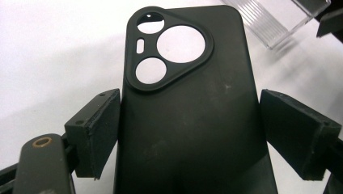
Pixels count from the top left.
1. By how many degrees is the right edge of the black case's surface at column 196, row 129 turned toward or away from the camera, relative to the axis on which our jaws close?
5° toward the camera
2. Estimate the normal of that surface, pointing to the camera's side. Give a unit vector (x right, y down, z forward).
x=-0.08, y=-0.29, z=-0.95
